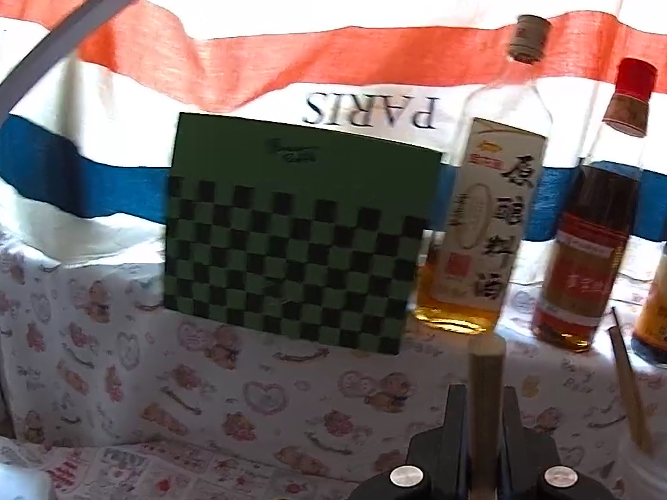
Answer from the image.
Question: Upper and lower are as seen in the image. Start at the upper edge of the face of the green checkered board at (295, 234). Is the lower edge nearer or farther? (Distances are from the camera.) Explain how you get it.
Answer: Normal (right, down, forward): [-0.16, 0.26, -0.95]
Result: farther

